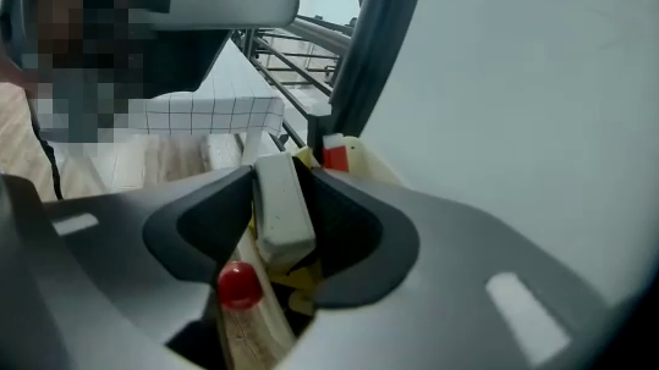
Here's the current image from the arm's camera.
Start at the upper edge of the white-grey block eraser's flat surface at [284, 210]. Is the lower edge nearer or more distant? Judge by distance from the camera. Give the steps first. Normal (right, down, forward): x=0.26, y=-0.35, z=-0.90
Result: Nearer.
